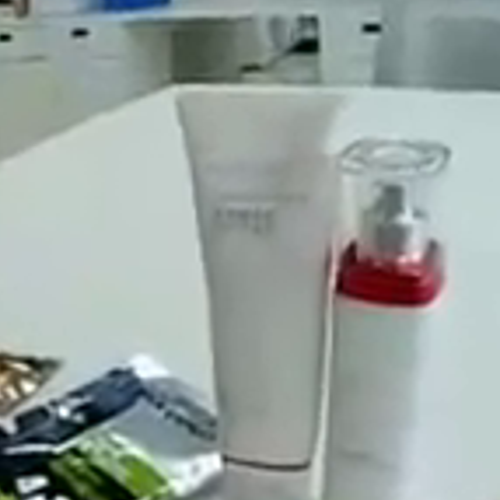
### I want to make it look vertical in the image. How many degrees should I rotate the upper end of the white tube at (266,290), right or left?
Turn it 2 deg right

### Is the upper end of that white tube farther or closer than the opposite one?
Closer

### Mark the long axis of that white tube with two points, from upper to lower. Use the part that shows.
(253,87) and (270,492)

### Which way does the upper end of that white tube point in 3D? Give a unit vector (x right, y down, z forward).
[-0.06, -0.94, -0.33]

